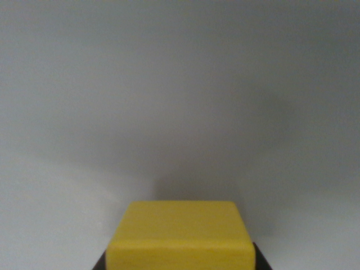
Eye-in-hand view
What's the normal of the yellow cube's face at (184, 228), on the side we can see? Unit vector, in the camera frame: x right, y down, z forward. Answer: x=0.02, y=-0.99, z=-0.13
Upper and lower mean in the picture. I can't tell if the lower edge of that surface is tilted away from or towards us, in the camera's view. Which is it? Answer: towards us
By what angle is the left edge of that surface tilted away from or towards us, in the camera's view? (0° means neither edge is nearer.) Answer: 3° towards us
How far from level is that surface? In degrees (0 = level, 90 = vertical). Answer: 90°
